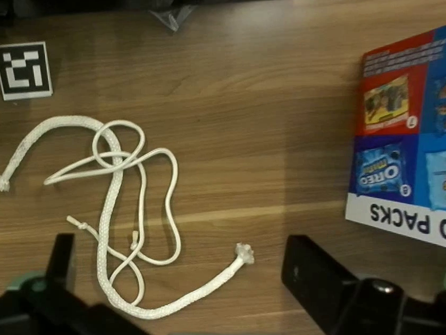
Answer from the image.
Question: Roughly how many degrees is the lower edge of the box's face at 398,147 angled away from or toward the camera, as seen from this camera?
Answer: 3° toward.

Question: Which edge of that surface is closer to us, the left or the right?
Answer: Right.

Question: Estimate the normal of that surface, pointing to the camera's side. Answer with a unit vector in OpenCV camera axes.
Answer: (-0.94, -0.01, -0.35)

